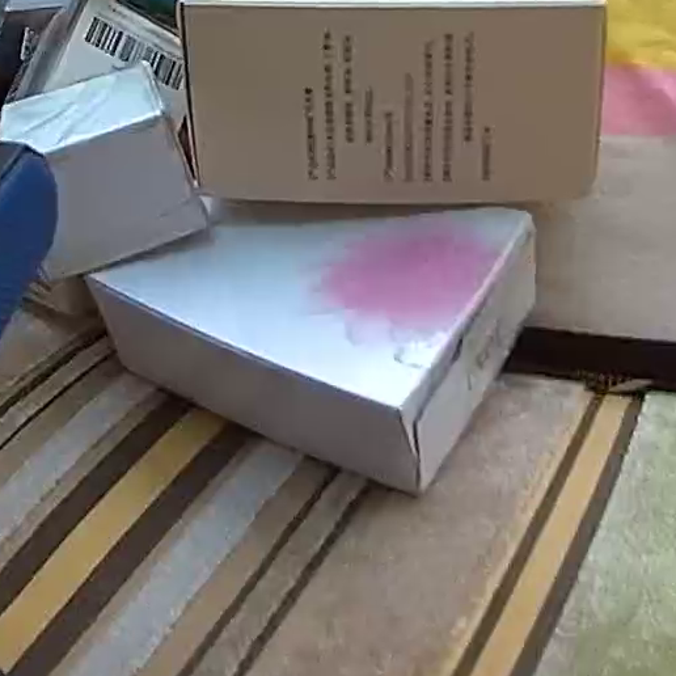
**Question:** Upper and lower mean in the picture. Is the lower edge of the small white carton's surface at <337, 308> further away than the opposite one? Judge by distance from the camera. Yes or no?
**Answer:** No.

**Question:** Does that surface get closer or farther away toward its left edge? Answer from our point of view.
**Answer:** Farther away.

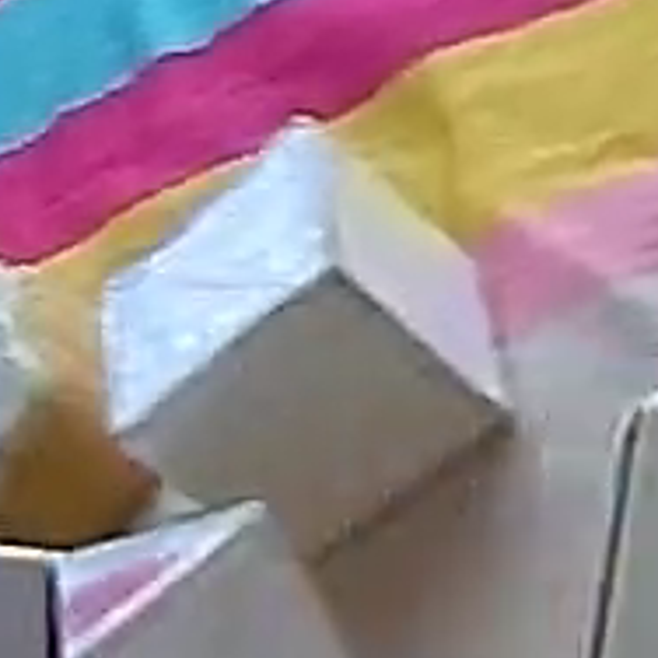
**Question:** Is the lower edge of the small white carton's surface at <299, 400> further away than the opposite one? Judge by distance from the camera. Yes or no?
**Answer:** Yes.

